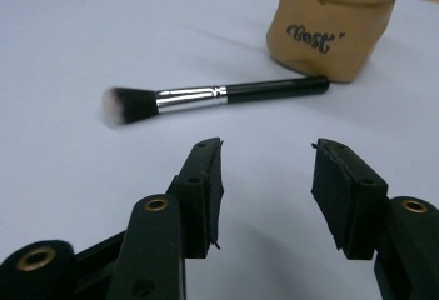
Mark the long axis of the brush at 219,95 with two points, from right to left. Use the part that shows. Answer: 329,83 and 103,108
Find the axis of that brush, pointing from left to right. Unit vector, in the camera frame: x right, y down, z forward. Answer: [0.99, -0.14, 0.07]
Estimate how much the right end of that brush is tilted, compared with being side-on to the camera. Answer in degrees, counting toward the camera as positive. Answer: -6
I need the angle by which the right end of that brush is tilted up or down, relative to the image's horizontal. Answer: up by 6 degrees
